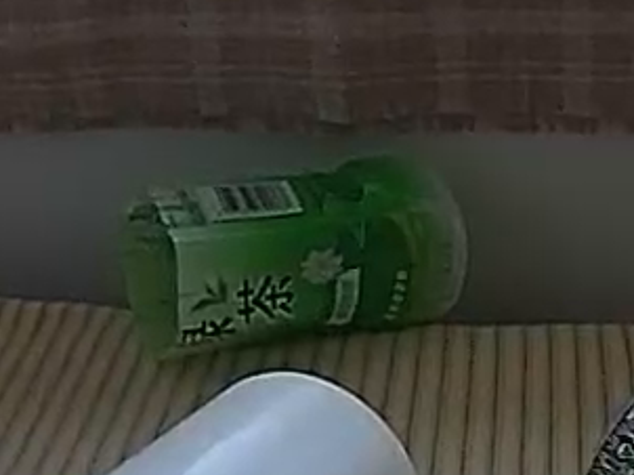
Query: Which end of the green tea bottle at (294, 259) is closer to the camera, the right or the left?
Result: Left.
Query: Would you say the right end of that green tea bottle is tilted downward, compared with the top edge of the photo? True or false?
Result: False.
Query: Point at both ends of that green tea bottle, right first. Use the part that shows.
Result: (464, 228) and (125, 289)
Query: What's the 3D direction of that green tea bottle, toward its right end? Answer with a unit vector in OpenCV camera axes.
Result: [0.92, -0.16, 0.37]
